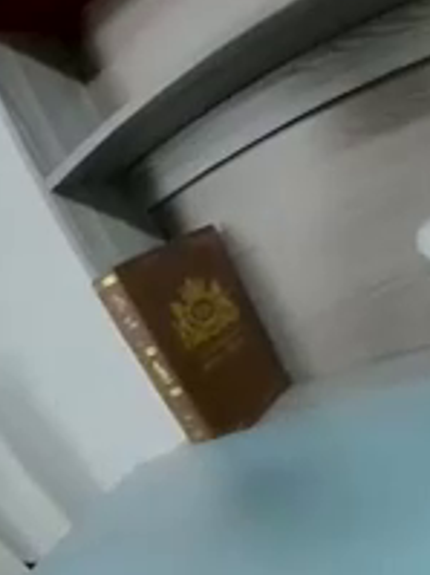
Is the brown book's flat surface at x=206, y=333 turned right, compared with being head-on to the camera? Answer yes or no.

yes

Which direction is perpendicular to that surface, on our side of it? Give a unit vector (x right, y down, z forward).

x=0.64, y=-0.29, z=-0.71

